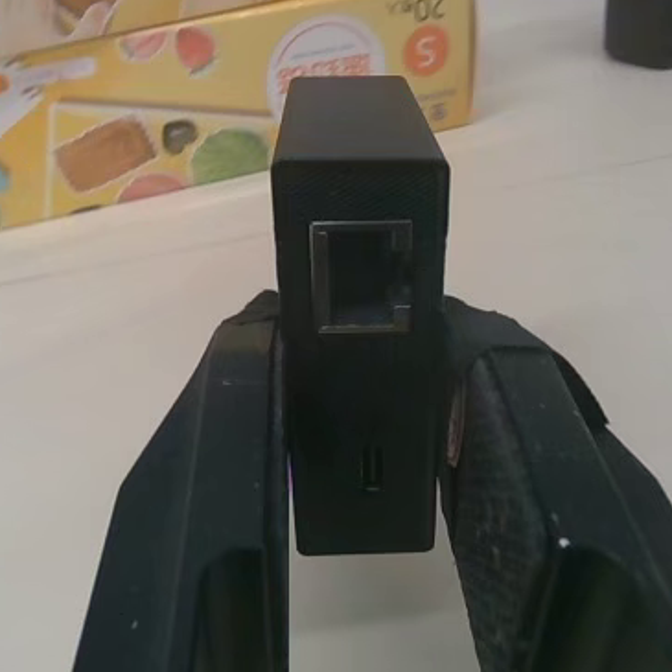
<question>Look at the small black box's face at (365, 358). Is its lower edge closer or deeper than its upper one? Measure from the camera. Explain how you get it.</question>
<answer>Normal (right, down, forward): x=0.02, y=0.40, z=-0.92
Result: deeper</answer>
